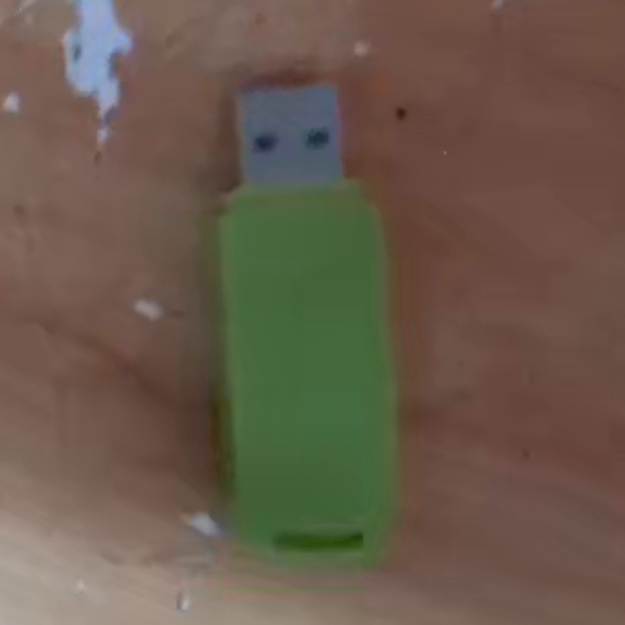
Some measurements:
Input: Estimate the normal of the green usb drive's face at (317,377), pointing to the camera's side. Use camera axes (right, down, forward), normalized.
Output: (0.27, 0.02, -0.96)
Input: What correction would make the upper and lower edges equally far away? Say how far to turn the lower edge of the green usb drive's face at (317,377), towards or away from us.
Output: Turn it 4° towards us
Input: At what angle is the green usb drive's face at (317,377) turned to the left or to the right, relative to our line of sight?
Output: 16° right
